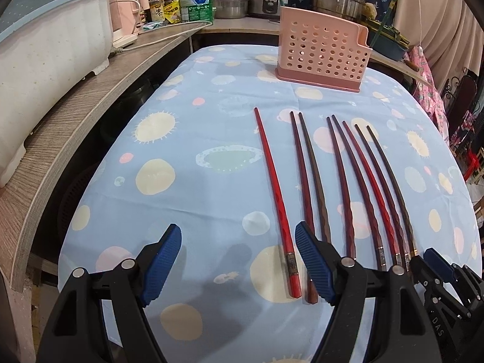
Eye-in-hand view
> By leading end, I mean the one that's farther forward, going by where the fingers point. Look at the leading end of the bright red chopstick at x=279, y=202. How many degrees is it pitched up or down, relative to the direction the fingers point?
up by 39°
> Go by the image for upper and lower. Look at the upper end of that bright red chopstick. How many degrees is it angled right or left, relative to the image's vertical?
left by 12°
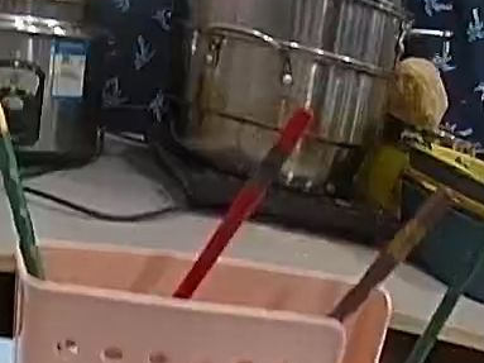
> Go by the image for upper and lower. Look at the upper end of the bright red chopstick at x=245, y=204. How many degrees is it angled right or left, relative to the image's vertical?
right by 35°
